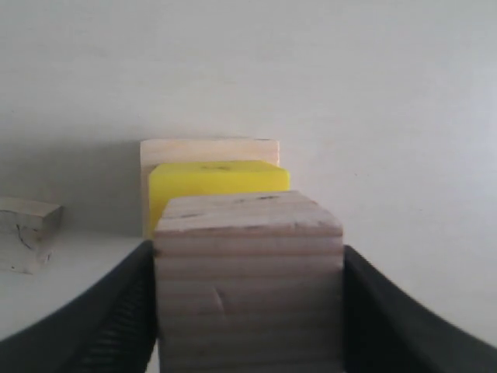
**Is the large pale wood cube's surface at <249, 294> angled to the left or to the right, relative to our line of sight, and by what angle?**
To the right by 8°

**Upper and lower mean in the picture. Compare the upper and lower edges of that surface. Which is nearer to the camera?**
The upper edge

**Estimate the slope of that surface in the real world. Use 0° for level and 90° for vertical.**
2°

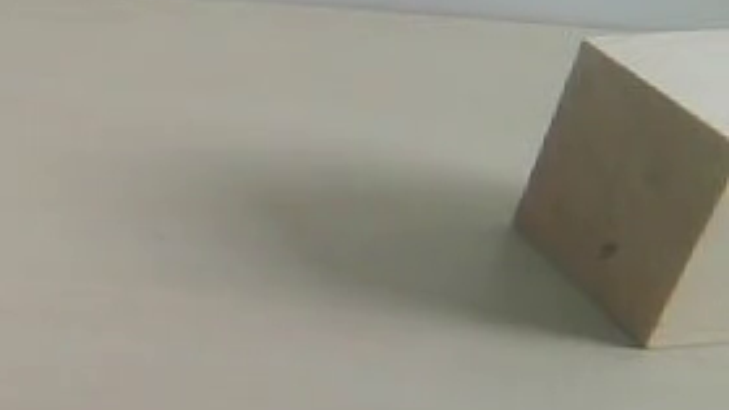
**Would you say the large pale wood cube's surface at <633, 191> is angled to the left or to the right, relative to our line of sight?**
To the left

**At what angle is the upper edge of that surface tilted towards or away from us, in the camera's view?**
Towards us by 4°

